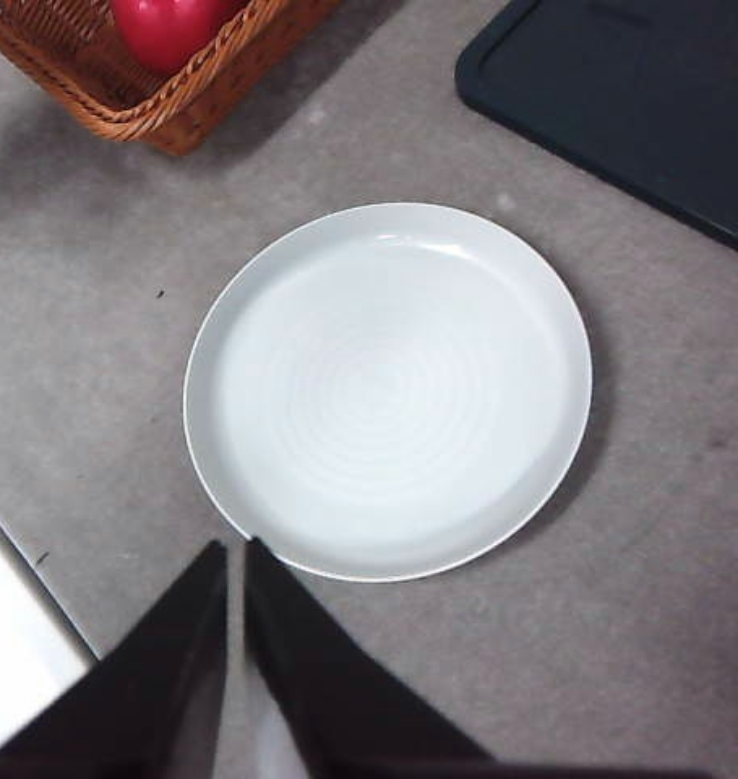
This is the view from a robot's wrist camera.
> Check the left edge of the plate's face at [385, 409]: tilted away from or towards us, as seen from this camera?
Away from us.
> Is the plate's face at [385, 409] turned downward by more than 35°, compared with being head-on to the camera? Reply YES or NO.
NO
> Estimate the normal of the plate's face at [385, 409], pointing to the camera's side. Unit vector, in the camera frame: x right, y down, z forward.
(-0.18, -0.33, -0.92)
